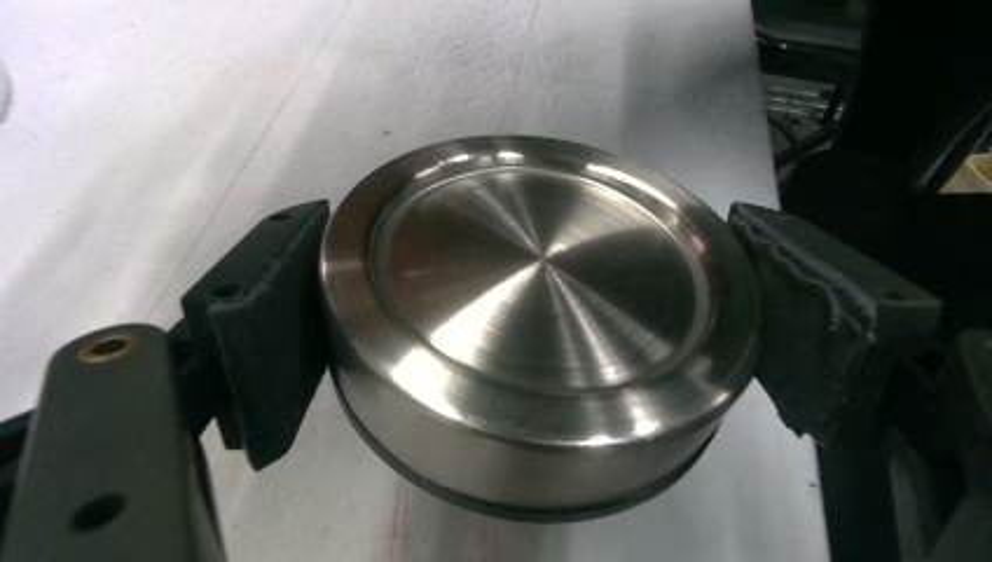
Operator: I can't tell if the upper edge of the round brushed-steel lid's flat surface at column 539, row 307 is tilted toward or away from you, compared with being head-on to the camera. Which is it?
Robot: away from me
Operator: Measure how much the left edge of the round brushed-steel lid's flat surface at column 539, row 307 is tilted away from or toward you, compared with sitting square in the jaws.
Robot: 4° toward me
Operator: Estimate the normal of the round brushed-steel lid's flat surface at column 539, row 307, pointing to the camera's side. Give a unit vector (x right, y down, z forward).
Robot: x=0.07, y=-0.62, z=-0.78
